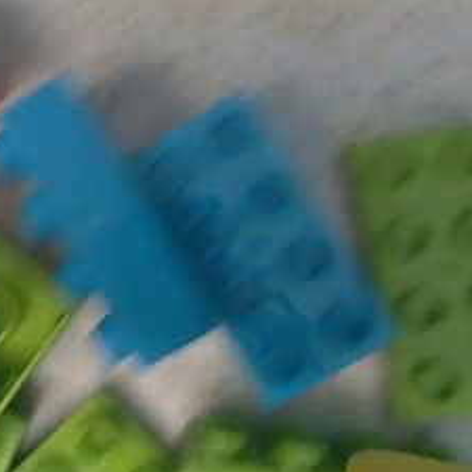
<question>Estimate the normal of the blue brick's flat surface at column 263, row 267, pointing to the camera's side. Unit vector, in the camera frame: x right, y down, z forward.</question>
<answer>x=0.15, y=-0.04, z=-0.99</answer>
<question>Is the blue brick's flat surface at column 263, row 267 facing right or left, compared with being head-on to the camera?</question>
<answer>right</answer>
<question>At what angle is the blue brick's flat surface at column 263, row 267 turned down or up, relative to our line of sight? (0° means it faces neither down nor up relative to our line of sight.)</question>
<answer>0 degrees</answer>
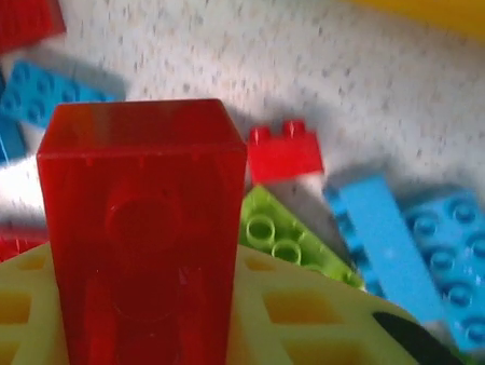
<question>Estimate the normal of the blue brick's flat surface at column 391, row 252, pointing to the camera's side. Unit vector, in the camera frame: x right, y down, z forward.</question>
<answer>x=-0.03, y=0.18, z=-0.98</answer>
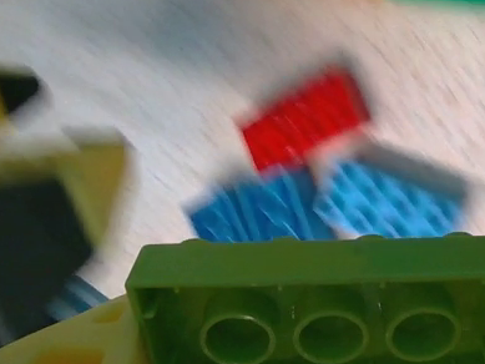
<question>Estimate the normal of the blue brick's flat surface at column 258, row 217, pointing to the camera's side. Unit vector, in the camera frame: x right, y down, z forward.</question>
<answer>x=-0.56, y=0.17, z=-0.81</answer>
